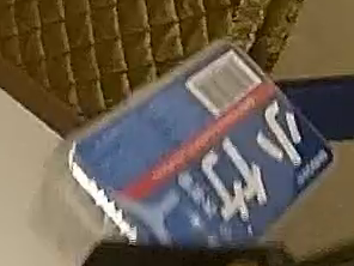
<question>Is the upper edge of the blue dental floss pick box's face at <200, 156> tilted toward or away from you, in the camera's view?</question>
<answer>Away.</answer>
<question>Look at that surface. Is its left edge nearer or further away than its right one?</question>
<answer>Nearer.</answer>
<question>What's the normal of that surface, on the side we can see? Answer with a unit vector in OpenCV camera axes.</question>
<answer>x=0.38, y=-0.62, z=-0.68</answer>
